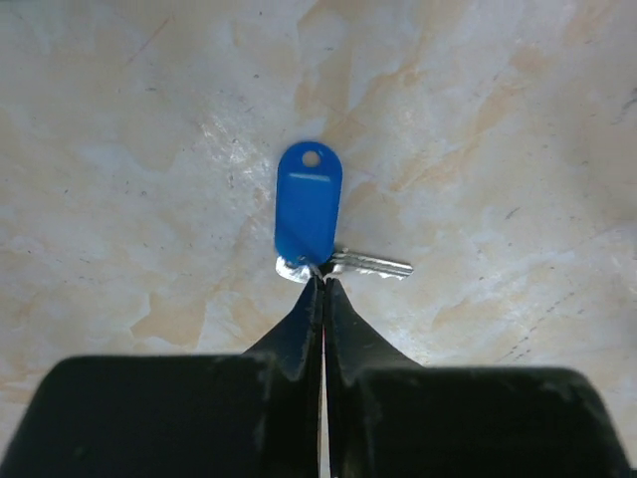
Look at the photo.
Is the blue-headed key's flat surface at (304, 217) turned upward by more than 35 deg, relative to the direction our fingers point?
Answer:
no
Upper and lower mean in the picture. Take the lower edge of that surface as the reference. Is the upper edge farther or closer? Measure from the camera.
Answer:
closer
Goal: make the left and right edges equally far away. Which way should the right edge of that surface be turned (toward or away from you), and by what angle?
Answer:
turn it away from me by 6 deg
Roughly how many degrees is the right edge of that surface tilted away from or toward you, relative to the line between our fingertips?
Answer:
toward me by 2 deg
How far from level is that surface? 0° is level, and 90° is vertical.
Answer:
1 deg
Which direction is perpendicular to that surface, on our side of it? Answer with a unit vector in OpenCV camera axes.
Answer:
(-0.06, 0.54, -0.84)
